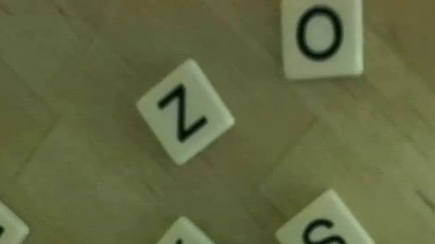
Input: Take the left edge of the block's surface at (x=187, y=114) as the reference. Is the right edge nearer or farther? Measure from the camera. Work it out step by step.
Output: Normal (right, down, forward): [-0.27, -0.06, -0.96]
Result: nearer
